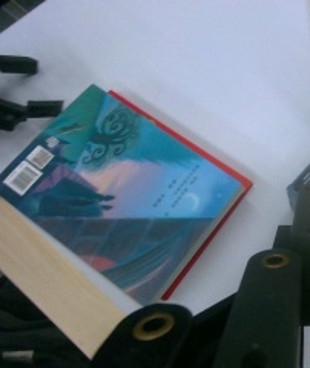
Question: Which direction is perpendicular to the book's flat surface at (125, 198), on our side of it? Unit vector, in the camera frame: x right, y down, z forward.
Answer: x=-0.42, y=-0.26, z=-0.87

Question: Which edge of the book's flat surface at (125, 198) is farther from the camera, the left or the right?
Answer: left

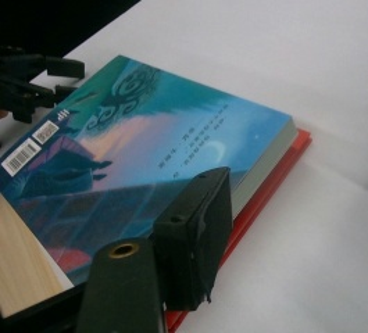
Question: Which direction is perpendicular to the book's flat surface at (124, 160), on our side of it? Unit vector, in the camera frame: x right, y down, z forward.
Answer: x=-0.52, y=-0.51, z=-0.68

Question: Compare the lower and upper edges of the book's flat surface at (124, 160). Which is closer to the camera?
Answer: lower

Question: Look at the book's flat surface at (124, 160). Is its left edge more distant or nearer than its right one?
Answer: more distant

